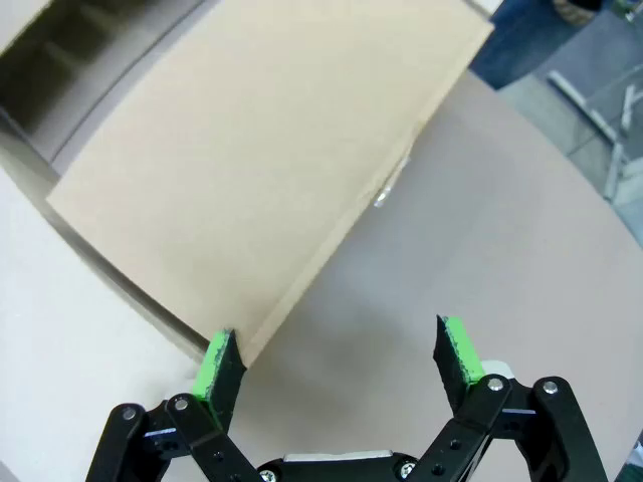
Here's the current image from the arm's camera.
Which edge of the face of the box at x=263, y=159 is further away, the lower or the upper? upper
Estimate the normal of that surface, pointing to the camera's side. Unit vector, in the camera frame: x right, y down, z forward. [0.12, -0.09, -0.99]
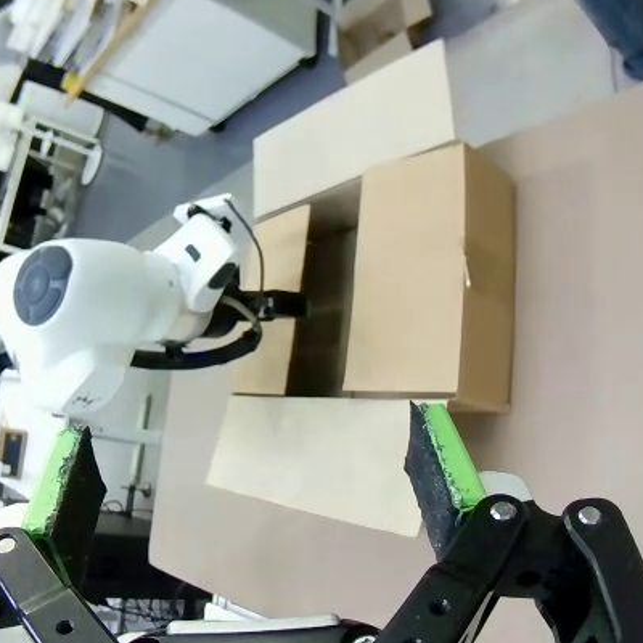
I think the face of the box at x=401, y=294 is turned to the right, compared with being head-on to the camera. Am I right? no
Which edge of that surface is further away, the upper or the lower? upper
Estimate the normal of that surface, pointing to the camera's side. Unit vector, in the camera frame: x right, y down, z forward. [-0.72, -0.18, -0.67]
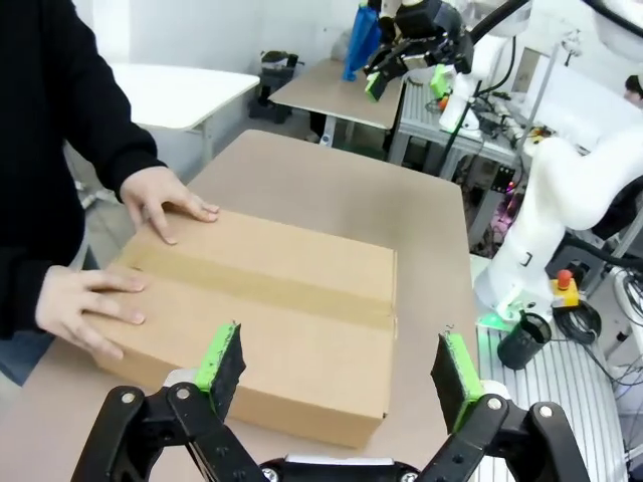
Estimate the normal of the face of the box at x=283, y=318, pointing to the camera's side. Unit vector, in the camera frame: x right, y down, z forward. [0.13, -0.75, -0.65]
